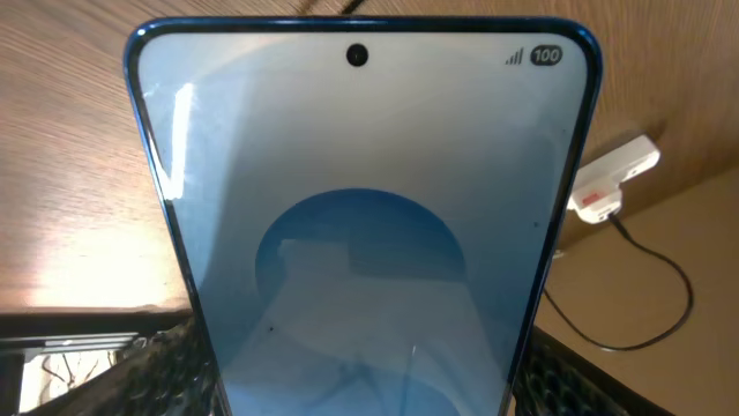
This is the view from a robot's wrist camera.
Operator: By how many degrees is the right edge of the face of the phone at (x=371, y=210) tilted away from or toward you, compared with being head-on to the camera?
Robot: 1° toward me.
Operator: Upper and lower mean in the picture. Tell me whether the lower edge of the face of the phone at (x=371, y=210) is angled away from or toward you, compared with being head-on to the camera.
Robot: Away from me.
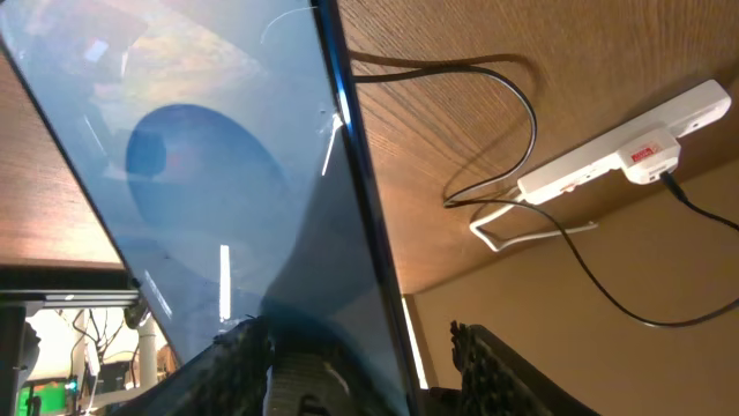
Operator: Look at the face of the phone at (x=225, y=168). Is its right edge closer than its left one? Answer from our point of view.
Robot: Yes.
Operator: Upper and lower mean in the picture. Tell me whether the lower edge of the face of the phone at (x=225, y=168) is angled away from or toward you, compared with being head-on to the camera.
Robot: Away from me.
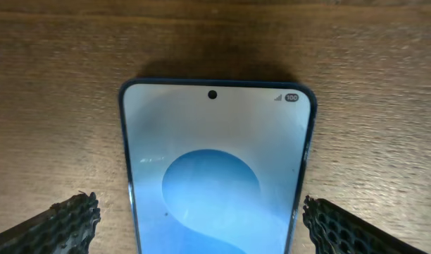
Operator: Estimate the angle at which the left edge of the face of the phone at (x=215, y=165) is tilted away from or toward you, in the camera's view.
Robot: 5° away from me.
